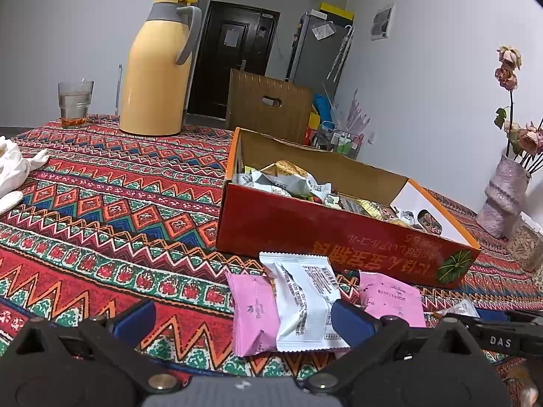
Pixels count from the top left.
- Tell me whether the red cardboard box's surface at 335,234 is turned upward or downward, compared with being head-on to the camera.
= Down.
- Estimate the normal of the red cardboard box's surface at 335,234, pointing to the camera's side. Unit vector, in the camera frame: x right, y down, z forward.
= [0.05, 0.51, -0.86]
